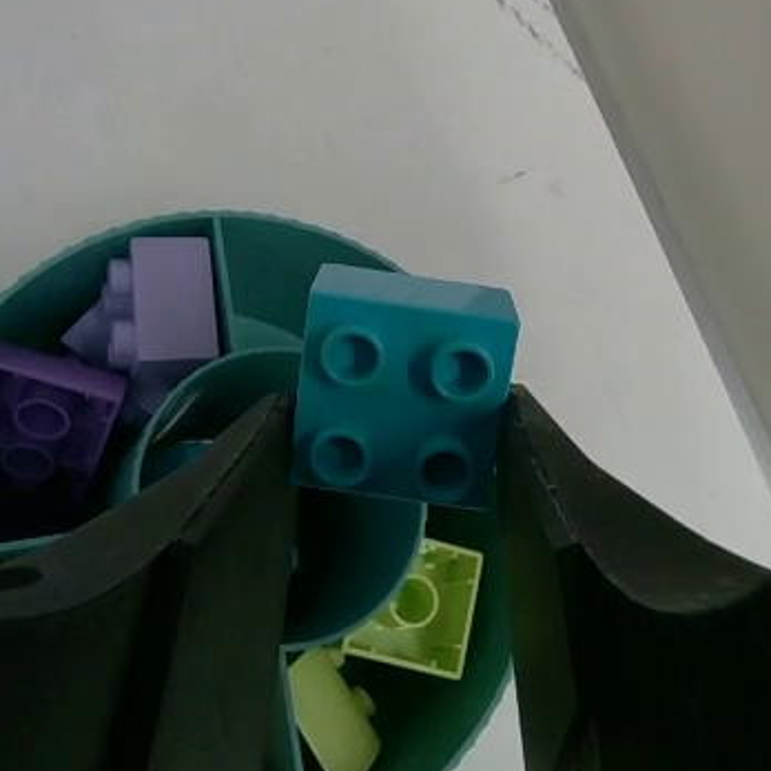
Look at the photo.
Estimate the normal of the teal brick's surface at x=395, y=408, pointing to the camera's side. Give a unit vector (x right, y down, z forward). [-0.05, 0.32, -0.95]
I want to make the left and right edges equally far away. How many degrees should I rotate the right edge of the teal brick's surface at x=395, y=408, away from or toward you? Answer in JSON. {"turn": "away", "degrees": 3}
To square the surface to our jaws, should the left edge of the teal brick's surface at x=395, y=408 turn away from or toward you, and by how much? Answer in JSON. {"turn": "none", "degrees": 0}
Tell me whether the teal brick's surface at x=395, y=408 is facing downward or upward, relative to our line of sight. Down
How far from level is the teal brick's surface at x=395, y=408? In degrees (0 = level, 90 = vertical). 42 degrees
